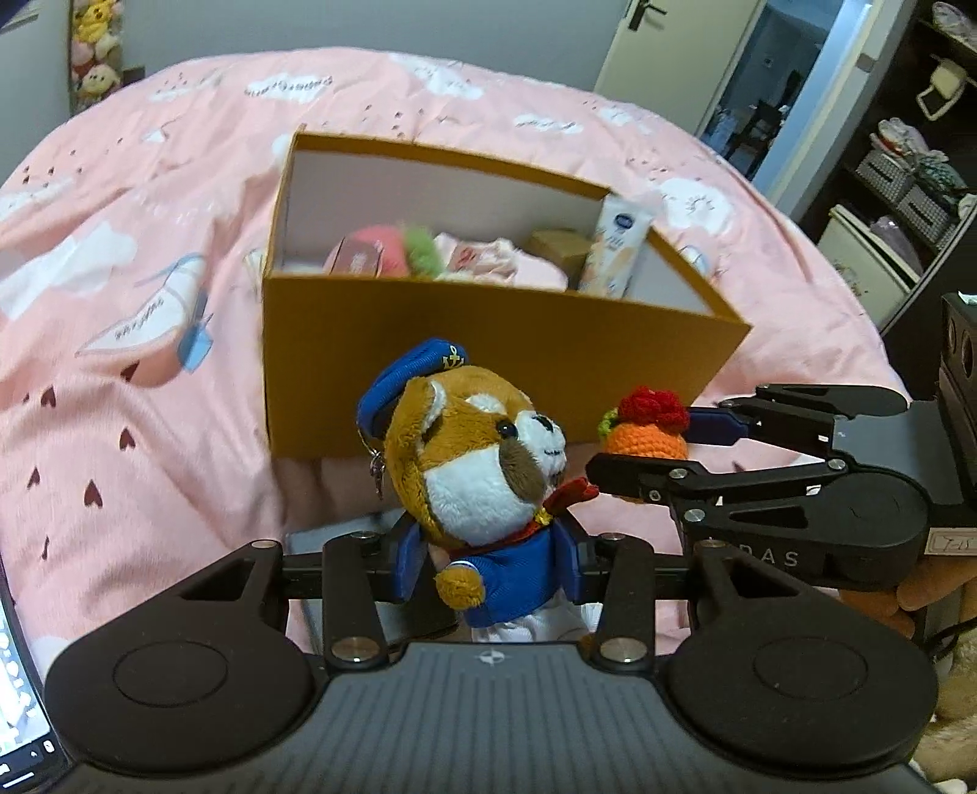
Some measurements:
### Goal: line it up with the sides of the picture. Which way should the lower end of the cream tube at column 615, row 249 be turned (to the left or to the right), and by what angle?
turn it 19 degrees right

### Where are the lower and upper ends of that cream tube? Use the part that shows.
column 597, row 298 and column 632, row 201

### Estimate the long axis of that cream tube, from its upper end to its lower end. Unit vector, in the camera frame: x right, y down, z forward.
(-0.30, 0.90, 0.32)

